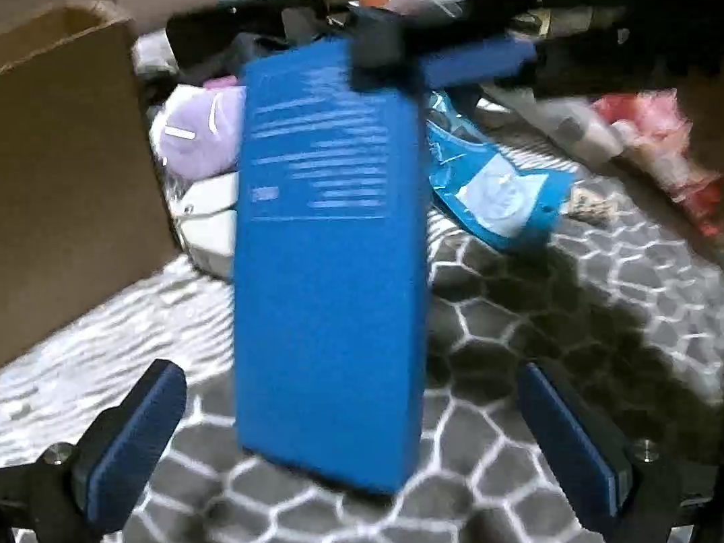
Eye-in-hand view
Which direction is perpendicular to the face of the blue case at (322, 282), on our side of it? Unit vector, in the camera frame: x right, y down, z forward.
(-0.41, 0.03, -0.91)
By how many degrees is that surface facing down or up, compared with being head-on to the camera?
3° down
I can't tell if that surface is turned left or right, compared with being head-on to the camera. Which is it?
left
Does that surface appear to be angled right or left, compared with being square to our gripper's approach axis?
left
